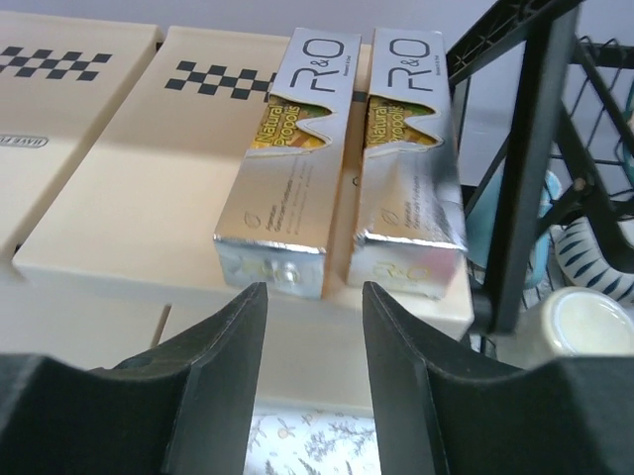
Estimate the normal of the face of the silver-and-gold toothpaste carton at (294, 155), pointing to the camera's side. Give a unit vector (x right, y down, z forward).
(0.04, -0.58, -0.81)
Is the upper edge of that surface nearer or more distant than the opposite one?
More distant.
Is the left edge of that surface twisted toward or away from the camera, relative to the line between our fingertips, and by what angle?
Toward by 3°.
